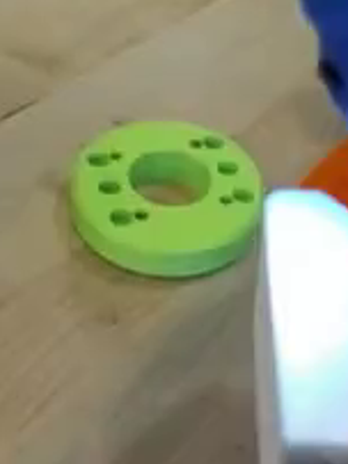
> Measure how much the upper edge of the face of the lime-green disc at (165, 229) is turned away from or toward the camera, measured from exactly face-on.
away by 42 degrees
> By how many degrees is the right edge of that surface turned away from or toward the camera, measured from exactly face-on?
away by 7 degrees
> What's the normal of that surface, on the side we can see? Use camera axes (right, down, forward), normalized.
[0.10, -0.66, -0.74]
